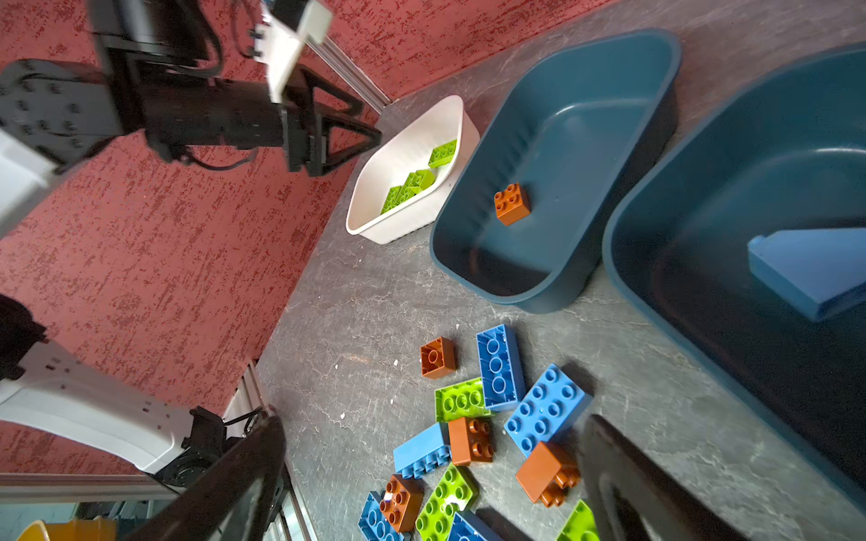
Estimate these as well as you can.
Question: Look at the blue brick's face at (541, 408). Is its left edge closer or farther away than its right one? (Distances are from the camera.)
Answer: Farther away

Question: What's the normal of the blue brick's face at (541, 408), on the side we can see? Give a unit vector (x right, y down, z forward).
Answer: x=-0.66, y=-0.40, z=-0.63

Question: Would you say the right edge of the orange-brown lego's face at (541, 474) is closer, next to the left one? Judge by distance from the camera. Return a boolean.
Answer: True

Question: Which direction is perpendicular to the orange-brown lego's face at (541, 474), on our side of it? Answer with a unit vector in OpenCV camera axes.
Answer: x=-0.67, y=-0.42, z=-0.61

